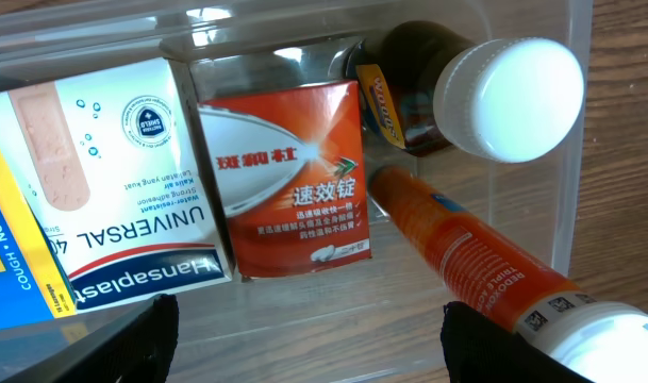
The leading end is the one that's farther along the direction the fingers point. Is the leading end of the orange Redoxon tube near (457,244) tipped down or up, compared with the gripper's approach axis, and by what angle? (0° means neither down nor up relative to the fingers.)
Down by 7 degrees
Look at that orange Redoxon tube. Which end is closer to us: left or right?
Right
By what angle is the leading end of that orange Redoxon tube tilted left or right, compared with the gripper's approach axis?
Left by 8 degrees
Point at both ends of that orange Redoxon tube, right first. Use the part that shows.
(559,334) and (375,172)
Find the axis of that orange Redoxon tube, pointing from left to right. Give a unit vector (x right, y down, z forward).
[0.18, 0.33, -0.93]
